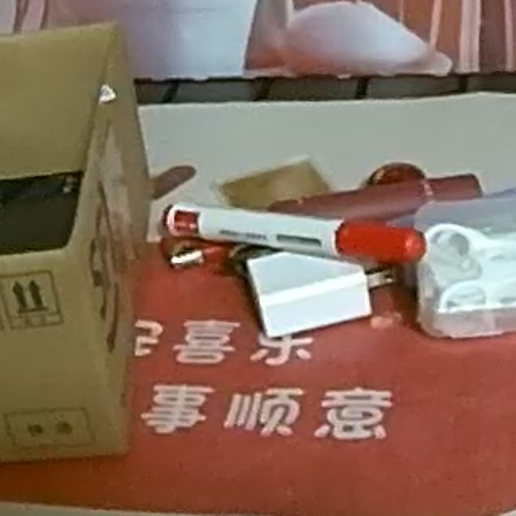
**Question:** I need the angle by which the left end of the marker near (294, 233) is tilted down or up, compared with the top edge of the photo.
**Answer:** 6 degrees up

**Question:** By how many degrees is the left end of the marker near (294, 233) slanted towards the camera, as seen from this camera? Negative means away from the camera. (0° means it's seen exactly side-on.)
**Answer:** -38

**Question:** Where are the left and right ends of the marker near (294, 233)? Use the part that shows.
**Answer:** (164, 218) and (425, 247)

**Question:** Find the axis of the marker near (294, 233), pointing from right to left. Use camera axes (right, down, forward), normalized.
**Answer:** (-0.77, -0.10, 0.63)

